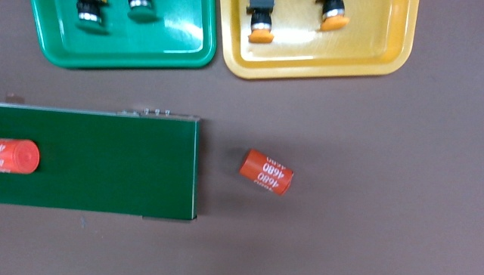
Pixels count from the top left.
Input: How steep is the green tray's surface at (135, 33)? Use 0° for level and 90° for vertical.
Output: 1 deg
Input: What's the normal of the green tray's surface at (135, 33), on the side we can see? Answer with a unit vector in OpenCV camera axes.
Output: (-0.03, 0.15, -0.99)
